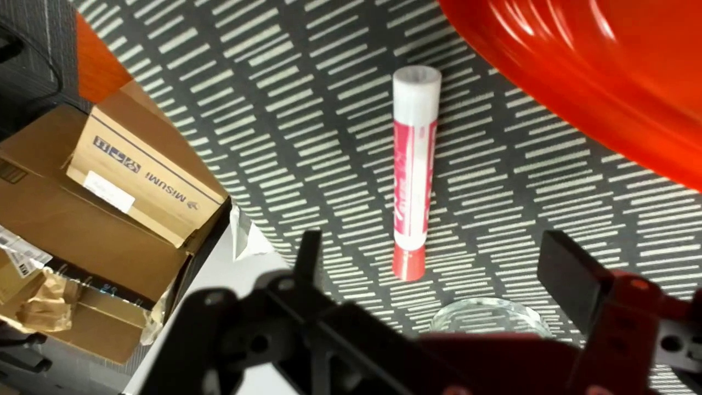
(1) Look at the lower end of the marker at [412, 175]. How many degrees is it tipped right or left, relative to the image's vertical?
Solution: left by 3°
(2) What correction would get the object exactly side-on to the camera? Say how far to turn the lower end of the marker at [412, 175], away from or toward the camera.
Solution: turn it toward the camera by 41°
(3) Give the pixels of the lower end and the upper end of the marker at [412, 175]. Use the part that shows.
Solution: [407, 281] and [417, 65]
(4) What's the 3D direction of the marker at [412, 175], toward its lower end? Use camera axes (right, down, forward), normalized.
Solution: (0.06, 0.75, 0.65)
